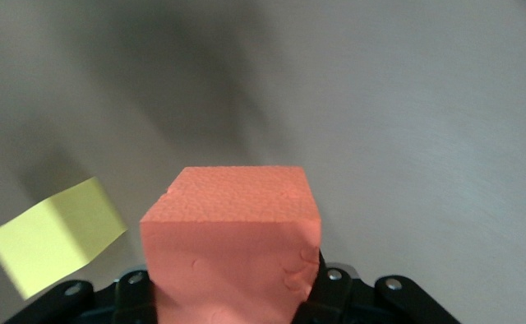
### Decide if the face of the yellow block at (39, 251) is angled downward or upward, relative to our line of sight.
Down

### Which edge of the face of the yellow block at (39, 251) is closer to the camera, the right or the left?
Right

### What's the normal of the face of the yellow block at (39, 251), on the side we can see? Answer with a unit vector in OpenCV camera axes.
x=-0.10, y=0.21, z=-0.97

